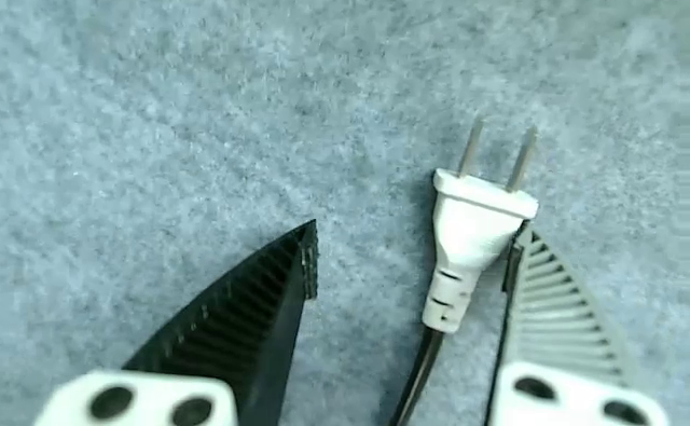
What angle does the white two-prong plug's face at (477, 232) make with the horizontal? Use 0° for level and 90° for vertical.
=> 8°
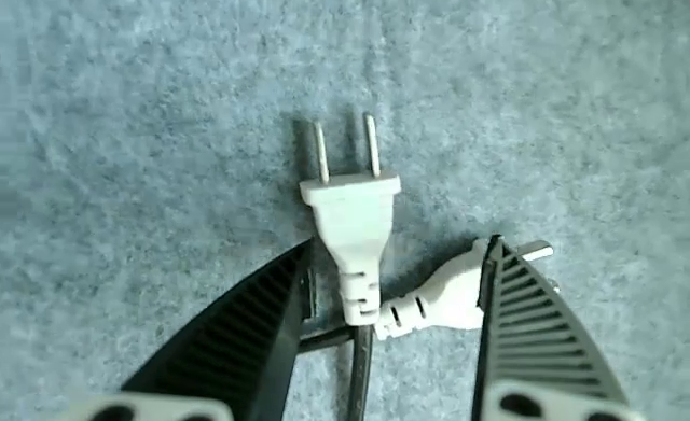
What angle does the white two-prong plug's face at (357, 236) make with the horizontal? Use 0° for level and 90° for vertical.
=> 3°
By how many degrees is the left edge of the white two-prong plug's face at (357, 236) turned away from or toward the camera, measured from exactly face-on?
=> 11° toward
